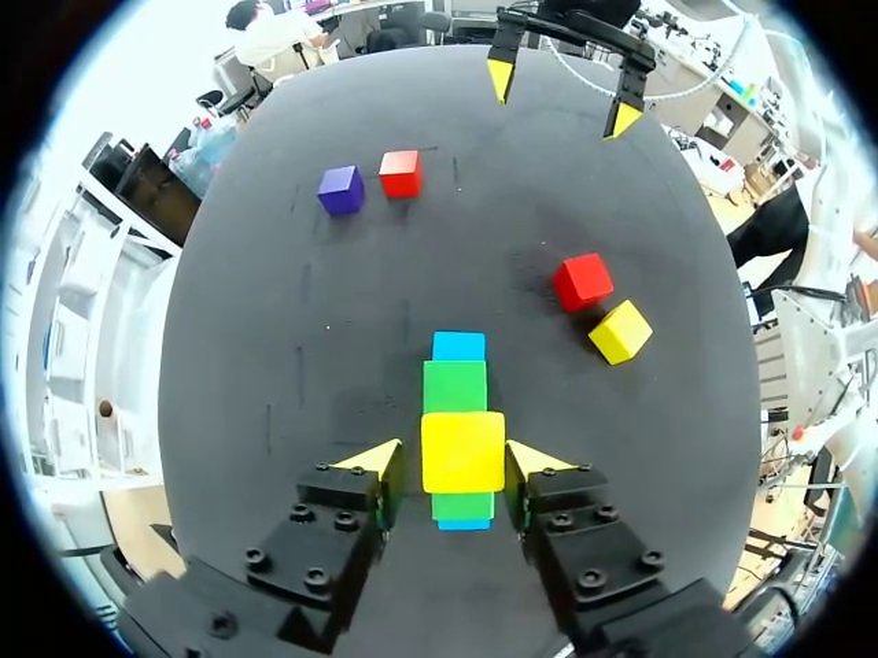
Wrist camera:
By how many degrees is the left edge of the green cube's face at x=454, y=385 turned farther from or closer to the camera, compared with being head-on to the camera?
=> Farther by 1°.
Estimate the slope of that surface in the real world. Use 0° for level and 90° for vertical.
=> 2°.
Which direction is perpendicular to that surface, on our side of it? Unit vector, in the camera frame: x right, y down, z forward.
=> (-0.07, -0.29, -0.95)
